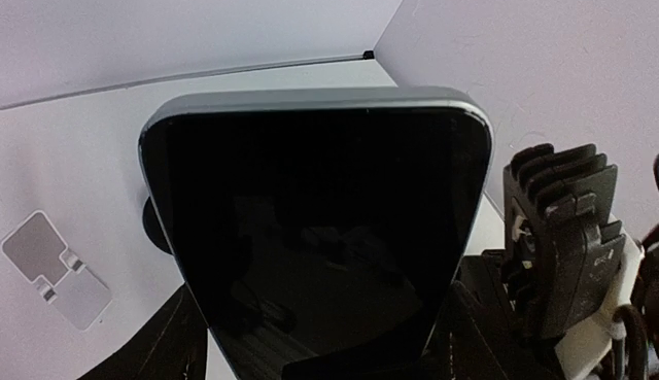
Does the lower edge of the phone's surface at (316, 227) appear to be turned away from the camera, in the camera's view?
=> Yes.
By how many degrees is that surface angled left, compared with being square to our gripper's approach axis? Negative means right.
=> -1
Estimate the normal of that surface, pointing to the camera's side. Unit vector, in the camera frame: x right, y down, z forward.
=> [0.04, 0.56, -0.83]
